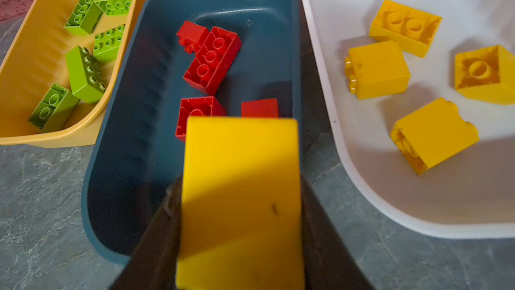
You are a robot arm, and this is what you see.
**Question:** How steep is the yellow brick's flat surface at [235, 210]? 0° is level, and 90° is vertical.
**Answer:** 22 degrees

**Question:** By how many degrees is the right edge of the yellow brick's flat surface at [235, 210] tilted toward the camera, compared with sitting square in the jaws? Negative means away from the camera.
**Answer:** 3

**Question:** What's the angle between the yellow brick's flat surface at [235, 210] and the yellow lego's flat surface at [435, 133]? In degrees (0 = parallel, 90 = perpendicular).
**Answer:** 20 degrees

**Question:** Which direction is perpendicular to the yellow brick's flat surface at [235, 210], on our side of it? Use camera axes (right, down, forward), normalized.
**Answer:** [0.03, 0.05, -1.00]

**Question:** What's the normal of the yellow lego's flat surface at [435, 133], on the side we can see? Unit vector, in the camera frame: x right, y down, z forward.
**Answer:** [-0.21, -0.21, -0.96]

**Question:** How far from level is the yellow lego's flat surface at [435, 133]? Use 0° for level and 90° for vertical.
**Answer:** 2 degrees

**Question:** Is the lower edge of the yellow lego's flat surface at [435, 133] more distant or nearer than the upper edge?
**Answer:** nearer

